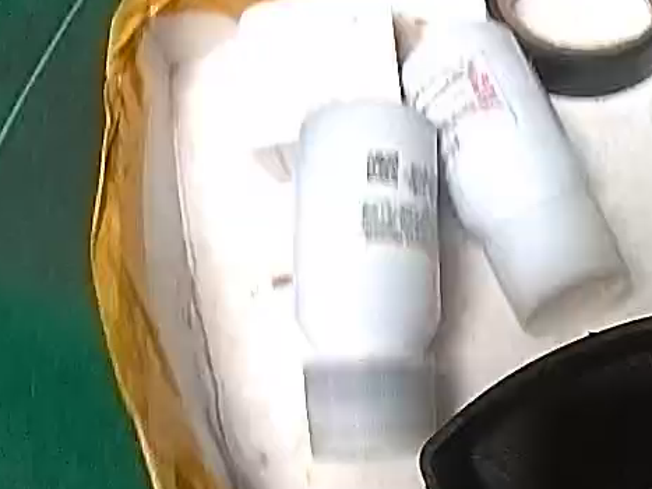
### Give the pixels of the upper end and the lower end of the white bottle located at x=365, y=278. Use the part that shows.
x=373, y=100 and x=367, y=457

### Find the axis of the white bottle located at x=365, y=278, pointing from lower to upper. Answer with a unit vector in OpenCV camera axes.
x=0.03, y=-0.98, z=0.19

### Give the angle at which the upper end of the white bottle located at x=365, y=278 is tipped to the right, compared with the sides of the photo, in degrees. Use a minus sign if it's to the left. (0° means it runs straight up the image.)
1

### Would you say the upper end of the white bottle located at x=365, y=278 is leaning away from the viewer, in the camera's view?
Yes

